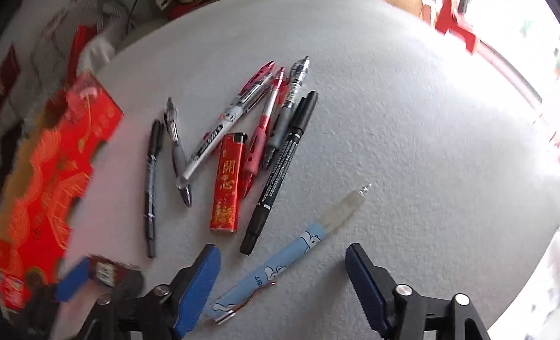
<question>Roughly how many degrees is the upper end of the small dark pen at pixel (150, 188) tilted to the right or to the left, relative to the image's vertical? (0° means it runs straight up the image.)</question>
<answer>4 degrees to the right.</answer>
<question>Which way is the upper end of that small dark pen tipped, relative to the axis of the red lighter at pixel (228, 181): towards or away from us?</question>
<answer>Away from us.</answer>
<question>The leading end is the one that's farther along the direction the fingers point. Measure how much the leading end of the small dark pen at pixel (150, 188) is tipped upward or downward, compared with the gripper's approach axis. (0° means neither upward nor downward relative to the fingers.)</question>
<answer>50 degrees upward.</answer>
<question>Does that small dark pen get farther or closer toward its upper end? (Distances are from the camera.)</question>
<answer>Farther.</answer>
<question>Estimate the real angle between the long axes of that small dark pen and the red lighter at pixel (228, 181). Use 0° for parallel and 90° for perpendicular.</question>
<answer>14 degrees.</answer>
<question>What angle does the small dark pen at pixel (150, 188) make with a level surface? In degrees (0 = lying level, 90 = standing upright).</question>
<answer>1 degree.</answer>
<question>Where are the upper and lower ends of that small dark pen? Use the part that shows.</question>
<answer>(159, 120) and (150, 258)</answer>
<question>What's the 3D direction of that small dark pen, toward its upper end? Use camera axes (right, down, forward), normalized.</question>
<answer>(-0.22, -0.84, 0.50)</answer>
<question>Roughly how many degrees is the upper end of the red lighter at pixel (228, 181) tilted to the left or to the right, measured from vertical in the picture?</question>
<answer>6 degrees to the right.</answer>
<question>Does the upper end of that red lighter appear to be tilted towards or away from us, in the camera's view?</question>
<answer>Away from us.</answer>
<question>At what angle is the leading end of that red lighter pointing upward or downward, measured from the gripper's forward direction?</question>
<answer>54 degrees upward.</answer>
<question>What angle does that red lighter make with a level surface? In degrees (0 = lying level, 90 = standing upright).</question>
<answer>2 degrees.</answer>
